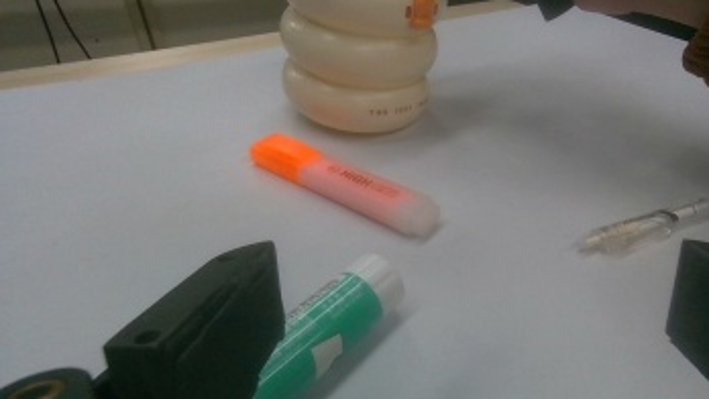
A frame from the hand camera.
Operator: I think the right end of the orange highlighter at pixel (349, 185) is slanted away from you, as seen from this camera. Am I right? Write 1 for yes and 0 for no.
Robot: 0
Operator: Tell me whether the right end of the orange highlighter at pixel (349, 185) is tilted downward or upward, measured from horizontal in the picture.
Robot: Down
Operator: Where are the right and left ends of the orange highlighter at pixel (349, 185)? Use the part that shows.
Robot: (437, 224) and (253, 143)
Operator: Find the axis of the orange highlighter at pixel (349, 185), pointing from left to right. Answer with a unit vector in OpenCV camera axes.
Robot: x=0.78, y=0.35, z=-0.52
